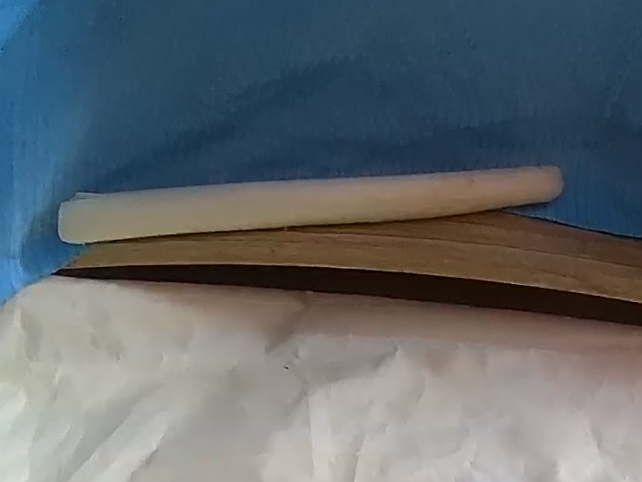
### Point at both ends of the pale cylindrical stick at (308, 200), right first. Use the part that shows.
(562, 199) and (58, 237)

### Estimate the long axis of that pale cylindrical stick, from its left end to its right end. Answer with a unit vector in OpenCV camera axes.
[0.99, -0.04, 0.10]

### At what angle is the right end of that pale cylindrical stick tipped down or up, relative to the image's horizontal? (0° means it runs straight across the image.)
up by 4 deg

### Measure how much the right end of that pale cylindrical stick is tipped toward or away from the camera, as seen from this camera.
away by 5 deg

